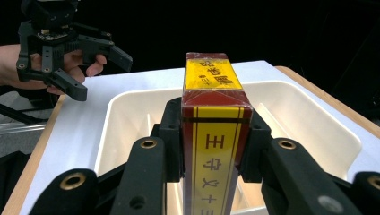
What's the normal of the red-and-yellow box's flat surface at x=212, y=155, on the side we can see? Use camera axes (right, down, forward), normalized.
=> x=0.01, y=0.45, z=-0.89
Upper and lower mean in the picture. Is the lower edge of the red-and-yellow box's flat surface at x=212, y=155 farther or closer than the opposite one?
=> Farther.
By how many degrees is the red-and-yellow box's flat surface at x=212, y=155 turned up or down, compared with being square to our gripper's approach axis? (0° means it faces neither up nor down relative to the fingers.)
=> 6 deg down.
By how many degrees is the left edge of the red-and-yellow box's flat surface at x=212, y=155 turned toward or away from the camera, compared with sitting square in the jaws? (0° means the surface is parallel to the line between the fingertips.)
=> 1 deg away from the camera.
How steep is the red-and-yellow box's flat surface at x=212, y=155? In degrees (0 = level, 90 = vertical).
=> 79 deg.
